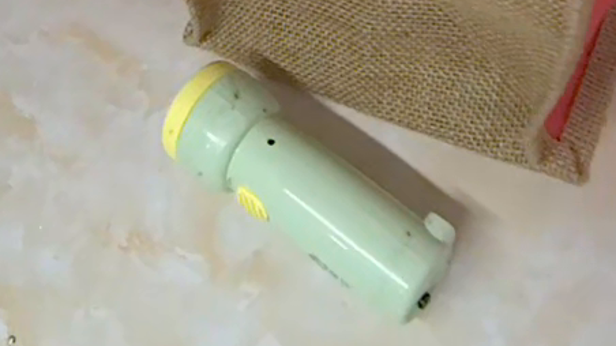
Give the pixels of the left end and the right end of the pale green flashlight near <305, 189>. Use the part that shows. <182, 88> and <433, 294>
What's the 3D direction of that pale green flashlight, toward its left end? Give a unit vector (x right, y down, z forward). x=-0.77, y=-0.57, z=0.28
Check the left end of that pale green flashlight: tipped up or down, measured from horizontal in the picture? up
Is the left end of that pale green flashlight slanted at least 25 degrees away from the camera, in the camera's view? no
